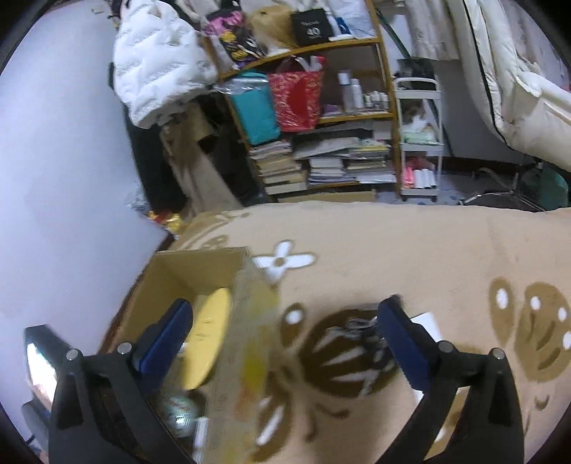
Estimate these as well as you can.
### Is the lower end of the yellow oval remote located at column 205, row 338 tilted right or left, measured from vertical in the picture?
Left.

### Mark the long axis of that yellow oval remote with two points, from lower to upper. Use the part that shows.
column 186, row 390 and column 225, row 287

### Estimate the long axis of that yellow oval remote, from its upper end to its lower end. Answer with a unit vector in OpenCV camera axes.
x=-0.23, y=0.72, z=-0.65

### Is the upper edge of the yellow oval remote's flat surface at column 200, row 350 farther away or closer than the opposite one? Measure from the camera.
Farther away.

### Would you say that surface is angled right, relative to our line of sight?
Nope.

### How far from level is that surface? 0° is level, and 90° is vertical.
3 degrees.

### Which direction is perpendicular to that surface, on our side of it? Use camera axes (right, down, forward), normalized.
x=-0.32, y=-0.67, z=-0.67

